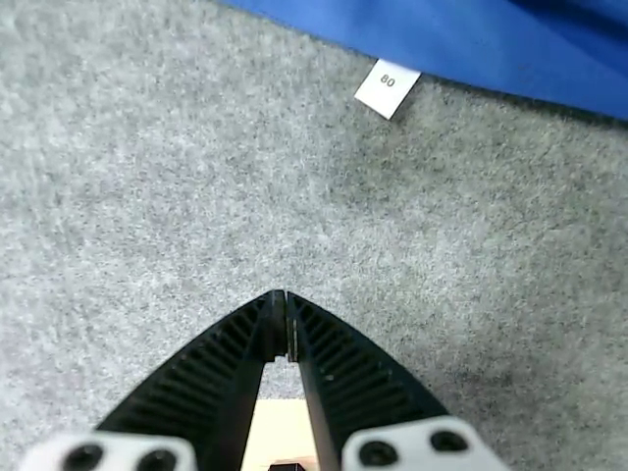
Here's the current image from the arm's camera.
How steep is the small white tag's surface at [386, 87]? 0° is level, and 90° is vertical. 1°.
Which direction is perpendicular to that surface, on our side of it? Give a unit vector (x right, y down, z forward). x=-0.03, y=0.31, z=-0.95
